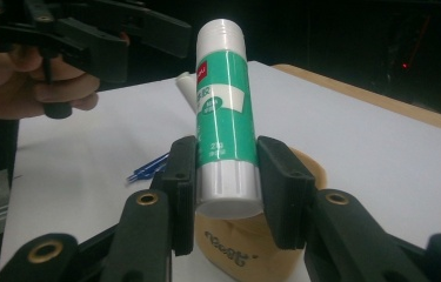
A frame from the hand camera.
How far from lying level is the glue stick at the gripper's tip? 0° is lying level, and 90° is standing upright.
28°
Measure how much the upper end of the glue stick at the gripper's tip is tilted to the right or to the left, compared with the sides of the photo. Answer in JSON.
{"direction": "left", "degrees": 2}
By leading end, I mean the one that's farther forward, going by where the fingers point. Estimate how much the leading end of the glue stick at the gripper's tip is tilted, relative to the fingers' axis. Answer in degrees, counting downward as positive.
-43
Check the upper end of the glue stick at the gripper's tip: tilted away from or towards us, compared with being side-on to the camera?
away
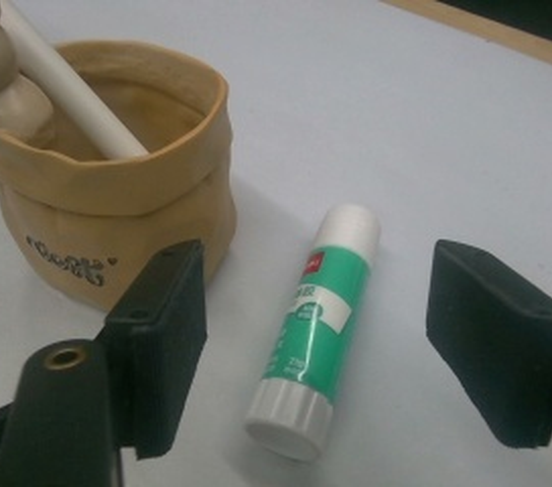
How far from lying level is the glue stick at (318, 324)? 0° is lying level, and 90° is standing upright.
1°
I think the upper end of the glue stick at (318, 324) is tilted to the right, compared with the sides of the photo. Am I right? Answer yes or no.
yes
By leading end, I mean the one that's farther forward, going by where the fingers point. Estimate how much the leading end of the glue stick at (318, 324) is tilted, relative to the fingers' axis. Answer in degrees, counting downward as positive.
-31
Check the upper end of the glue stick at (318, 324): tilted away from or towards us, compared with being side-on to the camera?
away
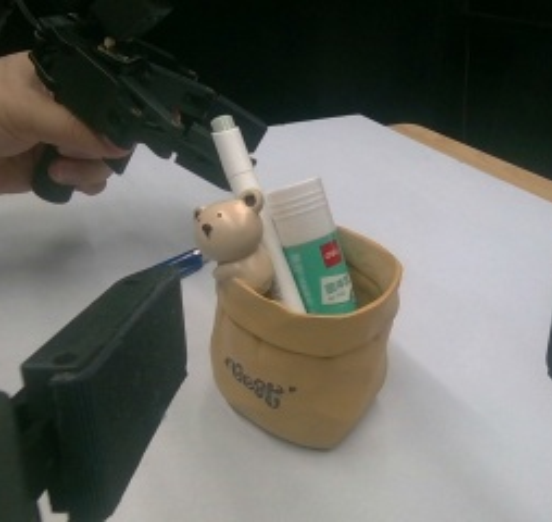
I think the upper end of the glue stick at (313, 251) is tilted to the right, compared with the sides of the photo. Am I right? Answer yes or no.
no
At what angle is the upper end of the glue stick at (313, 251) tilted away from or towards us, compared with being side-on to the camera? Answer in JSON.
{"direction": "towards", "degrees": 11}
